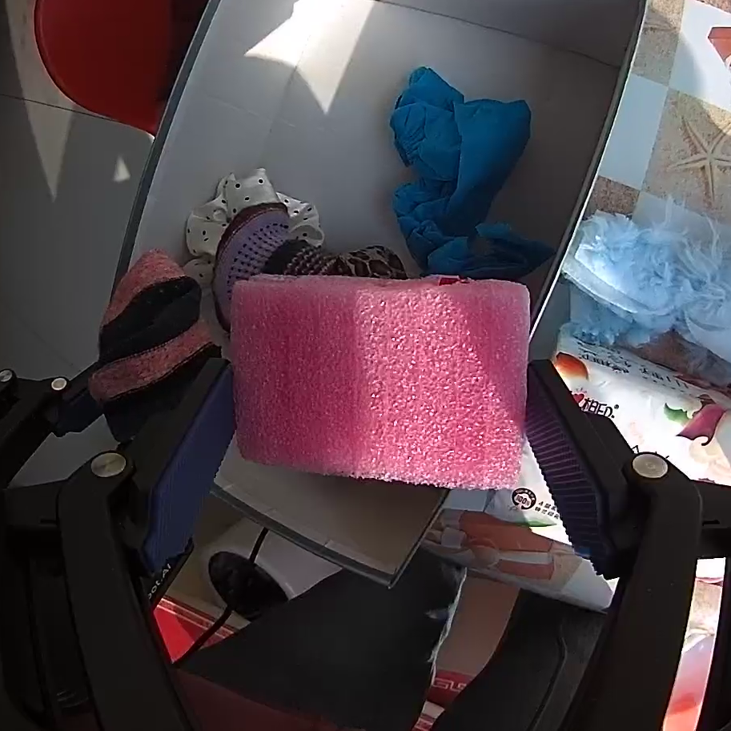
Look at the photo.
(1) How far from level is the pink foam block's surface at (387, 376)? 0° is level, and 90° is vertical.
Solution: 10°
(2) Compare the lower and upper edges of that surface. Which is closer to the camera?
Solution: The upper edge
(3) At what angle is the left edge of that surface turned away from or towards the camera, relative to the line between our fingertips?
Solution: Away from the camera by 11°
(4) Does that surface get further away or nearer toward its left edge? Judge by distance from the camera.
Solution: Further away
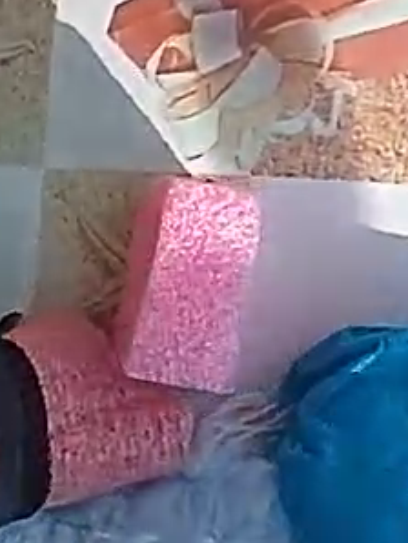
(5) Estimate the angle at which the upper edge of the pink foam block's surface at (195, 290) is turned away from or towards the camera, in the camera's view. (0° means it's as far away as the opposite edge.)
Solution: Towards the camera by 4°
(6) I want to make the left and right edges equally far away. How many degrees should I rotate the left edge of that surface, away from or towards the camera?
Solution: Turn it away from the camera by 3°
